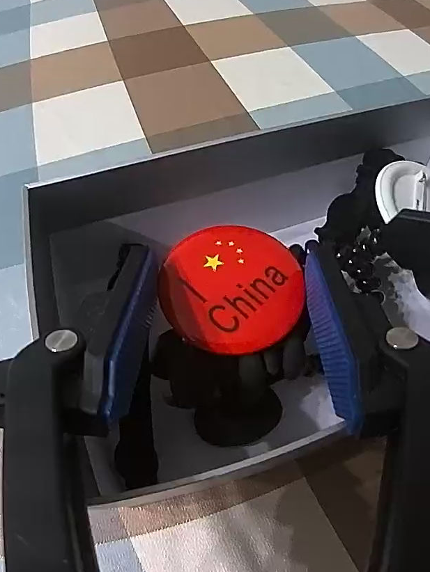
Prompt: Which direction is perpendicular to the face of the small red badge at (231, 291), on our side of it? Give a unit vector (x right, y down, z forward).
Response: [0.01, -0.35, -0.94]

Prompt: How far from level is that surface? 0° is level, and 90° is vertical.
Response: 9 degrees

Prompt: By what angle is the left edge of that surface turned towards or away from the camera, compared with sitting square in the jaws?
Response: 2 degrees towards

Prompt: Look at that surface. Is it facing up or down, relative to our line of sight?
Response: up

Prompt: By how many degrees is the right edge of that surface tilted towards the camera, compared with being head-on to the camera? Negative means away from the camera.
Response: -3

